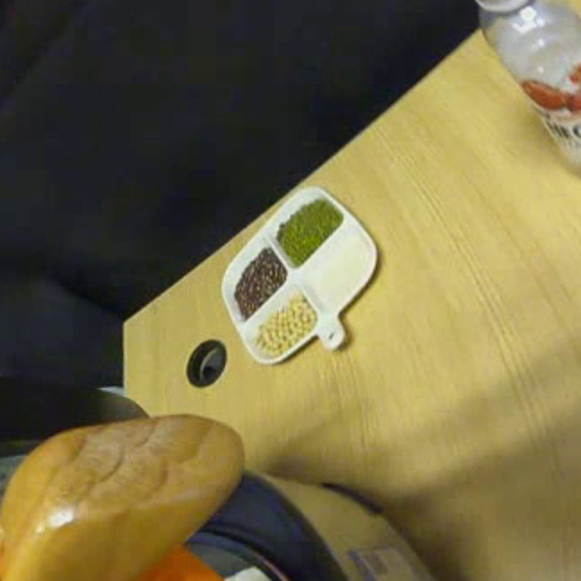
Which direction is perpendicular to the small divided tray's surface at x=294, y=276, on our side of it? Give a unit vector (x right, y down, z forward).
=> [-0.62, -0.38, -0.68]
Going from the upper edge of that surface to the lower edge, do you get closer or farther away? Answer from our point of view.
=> Closer.
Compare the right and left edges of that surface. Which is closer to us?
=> Right.
